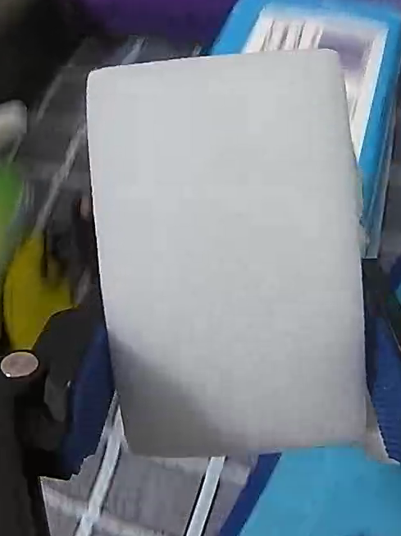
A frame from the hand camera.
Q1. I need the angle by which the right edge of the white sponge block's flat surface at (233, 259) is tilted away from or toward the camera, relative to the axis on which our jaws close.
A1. 0 degrees

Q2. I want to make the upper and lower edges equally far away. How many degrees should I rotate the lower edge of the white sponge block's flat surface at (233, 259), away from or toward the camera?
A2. Turn it 5 degrees toward the camera

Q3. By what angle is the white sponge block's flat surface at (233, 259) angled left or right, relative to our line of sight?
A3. 1 degree left

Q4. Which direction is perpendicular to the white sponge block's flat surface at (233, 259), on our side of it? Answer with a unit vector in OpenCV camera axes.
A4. (-0.08, 0.11, -0.99)

